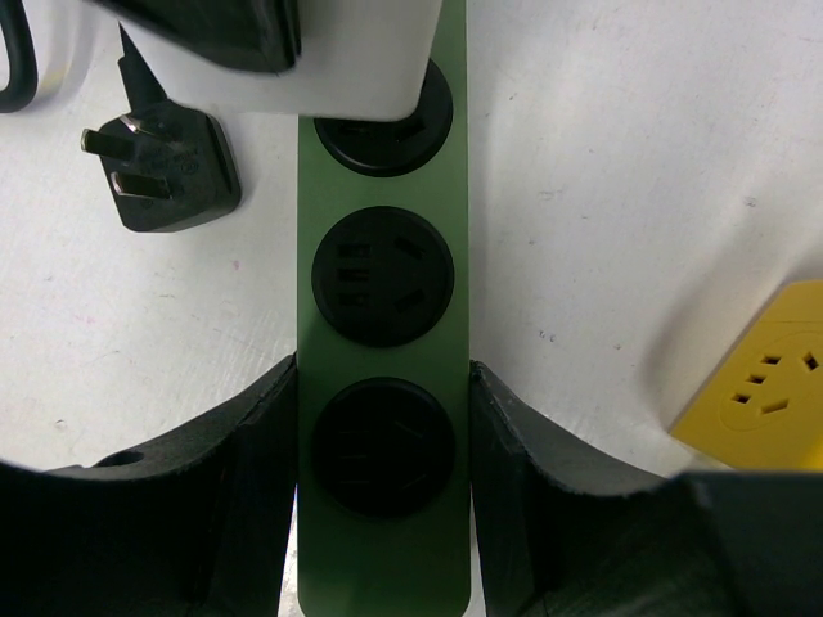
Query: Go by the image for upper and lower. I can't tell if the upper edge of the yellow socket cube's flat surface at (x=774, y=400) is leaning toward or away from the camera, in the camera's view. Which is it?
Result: Away
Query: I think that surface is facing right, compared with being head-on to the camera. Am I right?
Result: No
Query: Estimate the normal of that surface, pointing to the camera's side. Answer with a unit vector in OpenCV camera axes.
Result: (-0.79, -0.60, 0.08)
